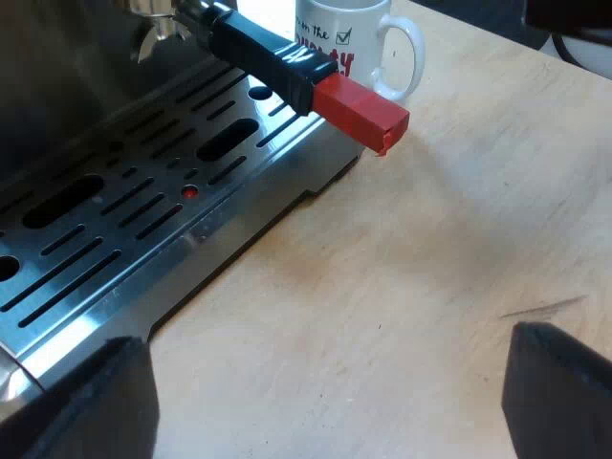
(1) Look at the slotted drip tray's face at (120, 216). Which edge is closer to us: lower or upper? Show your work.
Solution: Normal (right, down, forward): x=0.04, y=-0.66, z=-0.75
Result: lower
